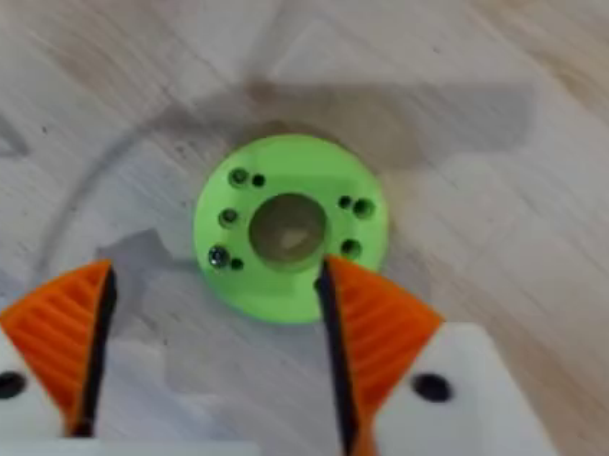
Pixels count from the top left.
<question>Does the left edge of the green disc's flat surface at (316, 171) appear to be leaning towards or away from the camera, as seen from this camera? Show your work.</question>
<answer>Normal (right, down, forward): x=0.12, y=0.16, z=-0.98
Result: Towards.</answer>
